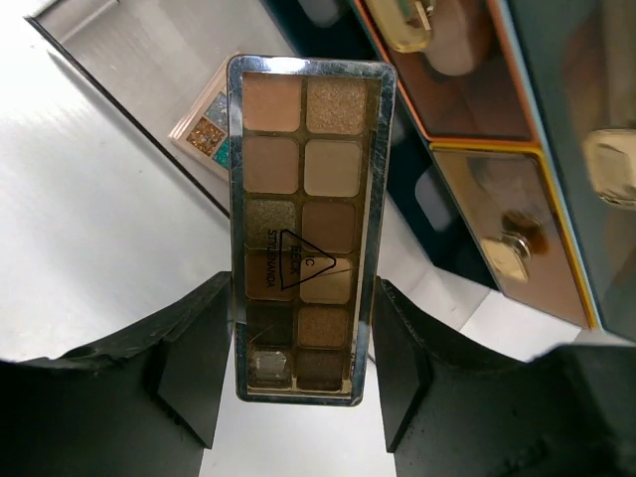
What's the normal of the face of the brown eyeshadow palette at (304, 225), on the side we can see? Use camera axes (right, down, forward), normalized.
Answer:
x=0.02, y=0.34, z=-0.94
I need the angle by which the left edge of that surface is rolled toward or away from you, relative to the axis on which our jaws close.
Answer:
toward by 2 degrees
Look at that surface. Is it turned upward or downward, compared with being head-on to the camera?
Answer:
down
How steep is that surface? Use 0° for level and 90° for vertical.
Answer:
31 degrees
